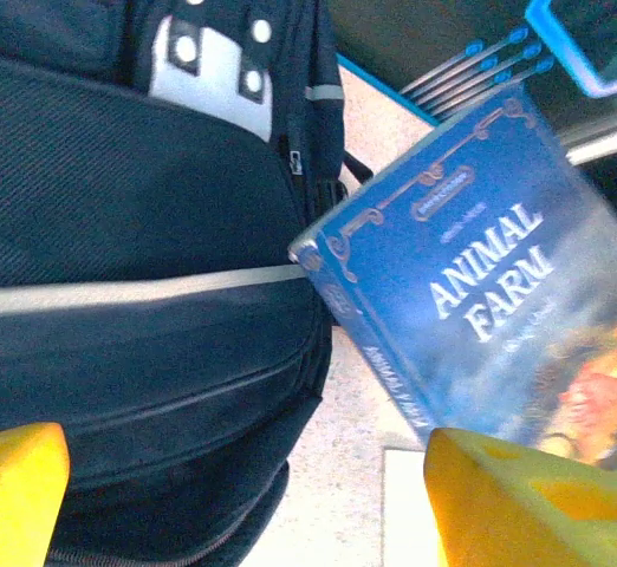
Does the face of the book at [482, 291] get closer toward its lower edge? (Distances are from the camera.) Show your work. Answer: Normal (right, down, forward): [0.48, -0.15, -0.87]
Result: Yes
